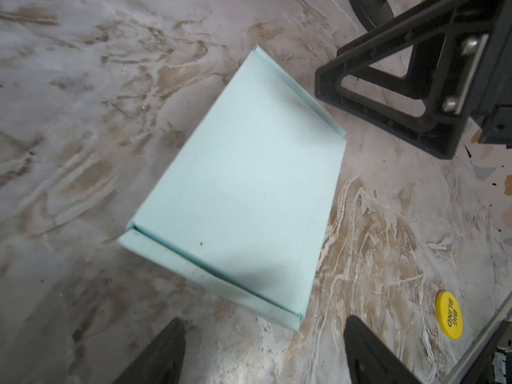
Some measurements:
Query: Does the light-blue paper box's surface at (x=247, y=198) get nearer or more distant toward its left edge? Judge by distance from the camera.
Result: nearer
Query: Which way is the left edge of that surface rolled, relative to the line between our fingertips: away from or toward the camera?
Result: toward
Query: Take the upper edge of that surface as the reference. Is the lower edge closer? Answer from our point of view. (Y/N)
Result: Y
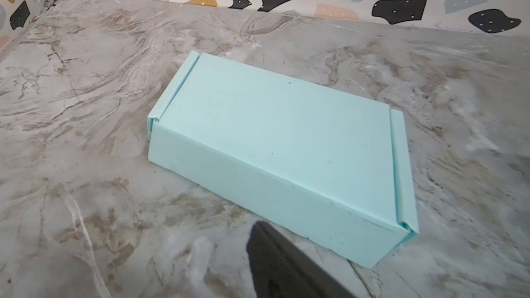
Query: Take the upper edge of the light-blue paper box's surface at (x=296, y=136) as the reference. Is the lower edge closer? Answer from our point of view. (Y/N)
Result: Y
